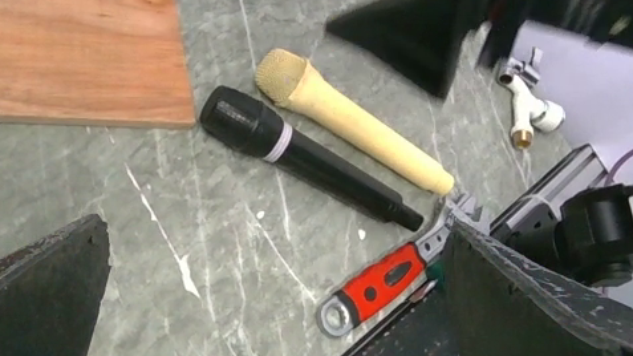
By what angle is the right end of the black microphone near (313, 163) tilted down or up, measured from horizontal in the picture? down by 30°
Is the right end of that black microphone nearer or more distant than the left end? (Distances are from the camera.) more distant
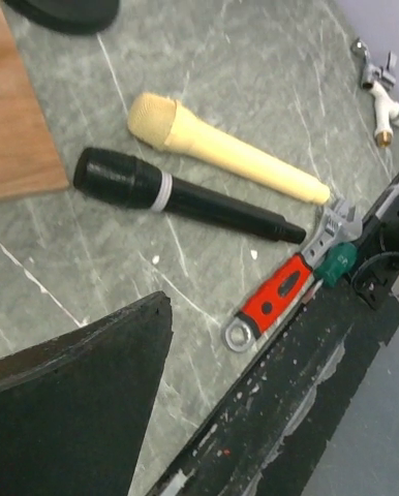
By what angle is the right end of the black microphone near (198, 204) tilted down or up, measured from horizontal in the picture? down by 17°
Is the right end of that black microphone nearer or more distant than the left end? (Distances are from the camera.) more distant
